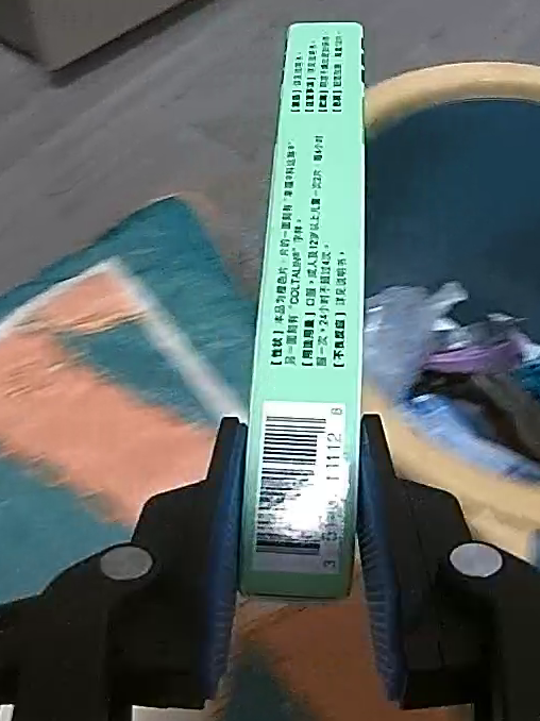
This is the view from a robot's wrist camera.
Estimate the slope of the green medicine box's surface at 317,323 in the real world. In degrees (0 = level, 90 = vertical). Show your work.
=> Normal (right, down, forward): x=-0.05, y=-0.33, z=-0.94
Up: x=-0.03, y=-0.47, z=-0.88
Result: 9 degrees.
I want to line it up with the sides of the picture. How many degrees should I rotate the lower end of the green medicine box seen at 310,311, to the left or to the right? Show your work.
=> Ends: lower 292,601; upper 326,20
Result: Turn it 3 degrees to the right.
